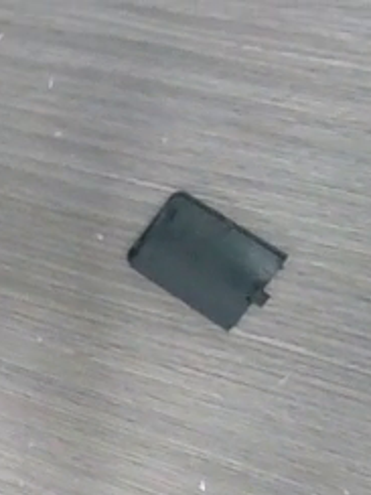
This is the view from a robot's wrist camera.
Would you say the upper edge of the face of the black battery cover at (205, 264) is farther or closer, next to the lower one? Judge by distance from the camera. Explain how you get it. Normal (right, down, forward): x=-0.05, y=-0.25, z=-0.97
Result: Farther
